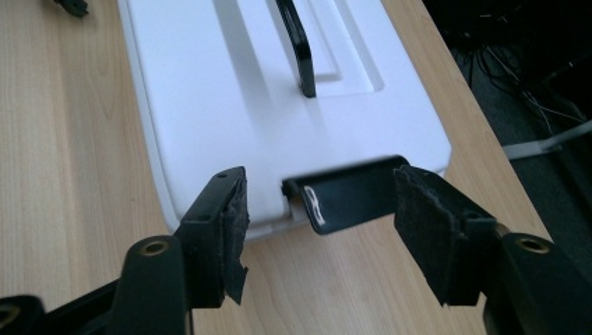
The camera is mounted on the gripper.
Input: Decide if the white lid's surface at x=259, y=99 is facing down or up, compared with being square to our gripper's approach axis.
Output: up
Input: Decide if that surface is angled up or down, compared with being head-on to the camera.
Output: up
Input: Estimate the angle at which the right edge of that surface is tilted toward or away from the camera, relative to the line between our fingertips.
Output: 16° away
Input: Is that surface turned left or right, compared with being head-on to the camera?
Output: right
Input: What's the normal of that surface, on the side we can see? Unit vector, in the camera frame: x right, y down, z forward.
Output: x=0.28, y=-0.37, z=-0.88
